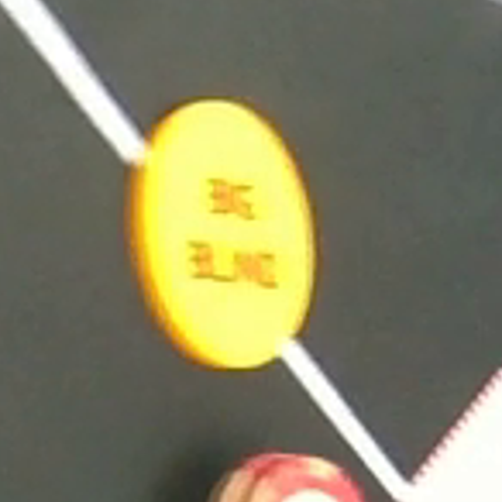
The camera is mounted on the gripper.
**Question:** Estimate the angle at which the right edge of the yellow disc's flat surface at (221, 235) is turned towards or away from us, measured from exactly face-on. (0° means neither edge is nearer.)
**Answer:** 55° away from us.

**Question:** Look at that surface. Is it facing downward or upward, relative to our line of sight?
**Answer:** Upward.

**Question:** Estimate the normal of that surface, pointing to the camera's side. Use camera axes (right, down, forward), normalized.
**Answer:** x=0.81, y=-0.20, z=-0.54

